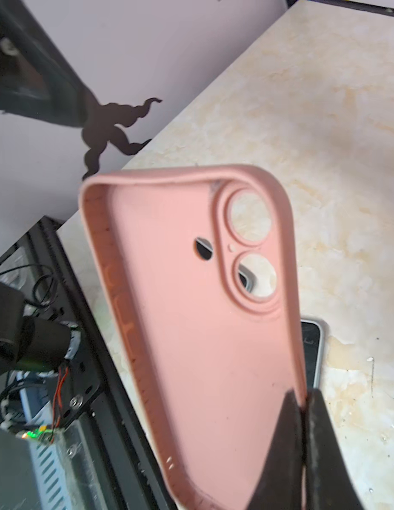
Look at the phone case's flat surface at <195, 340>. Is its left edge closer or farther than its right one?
farther
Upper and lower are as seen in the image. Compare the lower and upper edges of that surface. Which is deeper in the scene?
the lower edge
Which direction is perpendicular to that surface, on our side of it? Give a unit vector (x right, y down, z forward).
x=-0.68, y=0.30, z=-0.67
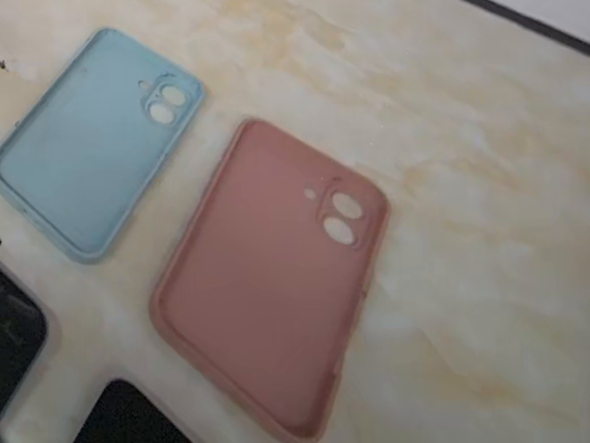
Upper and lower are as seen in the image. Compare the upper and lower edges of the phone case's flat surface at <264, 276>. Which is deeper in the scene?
the upper edge
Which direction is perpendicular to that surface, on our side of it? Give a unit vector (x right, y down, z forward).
x=0.40, y=-0.48, z=-0.78
